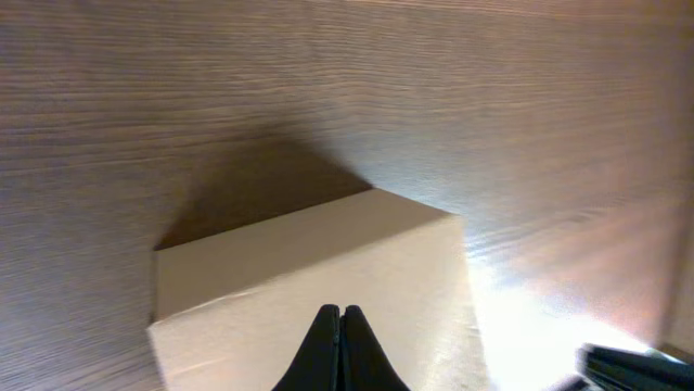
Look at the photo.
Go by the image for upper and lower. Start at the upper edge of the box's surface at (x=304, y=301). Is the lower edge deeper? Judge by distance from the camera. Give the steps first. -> Normal (right, down, forward): x=0.45, y=0.23, z=-0.87
Result: Yes.
